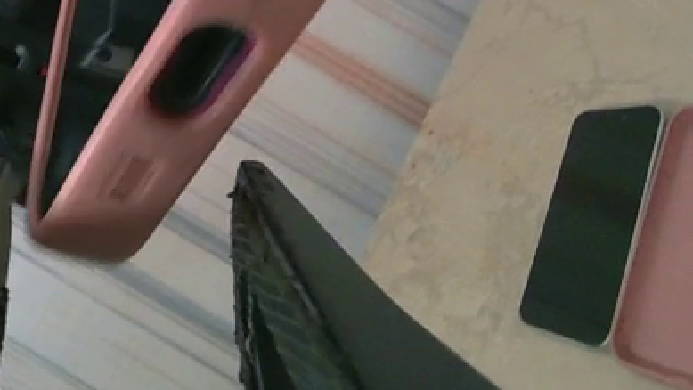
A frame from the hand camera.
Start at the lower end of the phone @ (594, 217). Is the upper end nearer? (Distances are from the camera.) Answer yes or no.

no

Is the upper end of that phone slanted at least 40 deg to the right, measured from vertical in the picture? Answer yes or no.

no

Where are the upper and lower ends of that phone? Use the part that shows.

(628, 99) and (558, 339)

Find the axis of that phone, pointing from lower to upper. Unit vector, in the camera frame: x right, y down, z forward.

[0.40, -0.90, 0.14]

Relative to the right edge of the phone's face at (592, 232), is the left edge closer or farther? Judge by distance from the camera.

farther

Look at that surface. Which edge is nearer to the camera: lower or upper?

the lower edge

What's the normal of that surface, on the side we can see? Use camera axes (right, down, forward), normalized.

[-0.81, -0.42, -0.41]

